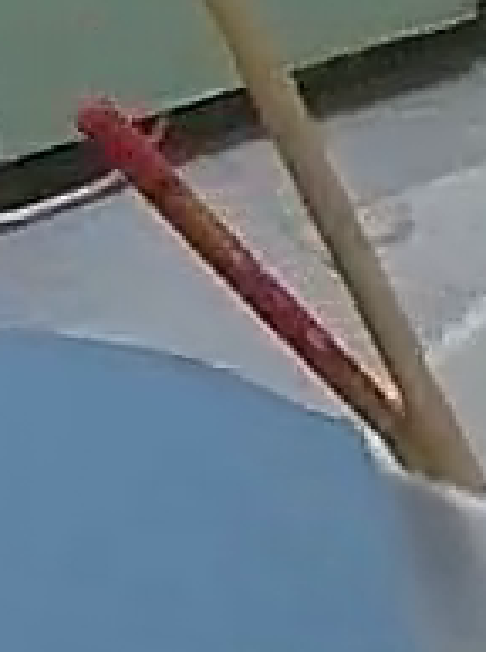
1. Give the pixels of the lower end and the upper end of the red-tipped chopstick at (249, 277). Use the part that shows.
(419, 451) and (83, 102)
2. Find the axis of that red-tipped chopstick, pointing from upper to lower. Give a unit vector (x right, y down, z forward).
(0.59, 0.58, 0.56)
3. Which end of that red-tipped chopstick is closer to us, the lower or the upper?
Upper
